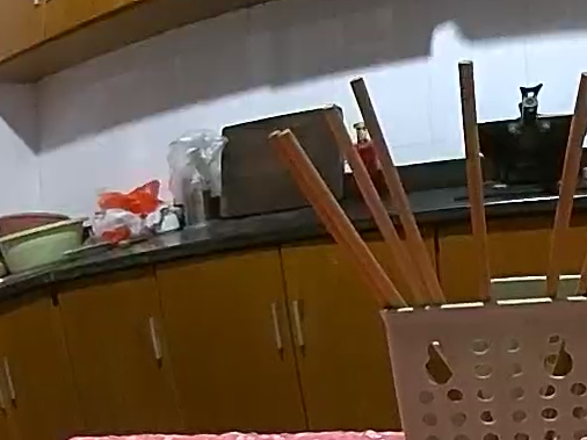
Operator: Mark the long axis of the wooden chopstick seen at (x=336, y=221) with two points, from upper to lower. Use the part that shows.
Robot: (x=276, y=130) and (x=399, y=311)
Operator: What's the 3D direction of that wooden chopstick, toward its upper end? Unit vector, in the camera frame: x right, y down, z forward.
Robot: [-0.58, -0.78, -0.24]
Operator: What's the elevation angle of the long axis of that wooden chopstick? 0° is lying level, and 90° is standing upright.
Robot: 59 degrees.
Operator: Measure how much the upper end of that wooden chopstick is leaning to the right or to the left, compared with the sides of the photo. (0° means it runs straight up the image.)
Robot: 34 degrees to the left.
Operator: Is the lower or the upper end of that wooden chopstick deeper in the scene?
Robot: The lower end.
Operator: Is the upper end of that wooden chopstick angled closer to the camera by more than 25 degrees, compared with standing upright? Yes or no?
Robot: No.
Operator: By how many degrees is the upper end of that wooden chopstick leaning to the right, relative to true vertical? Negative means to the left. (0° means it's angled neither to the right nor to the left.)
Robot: -28
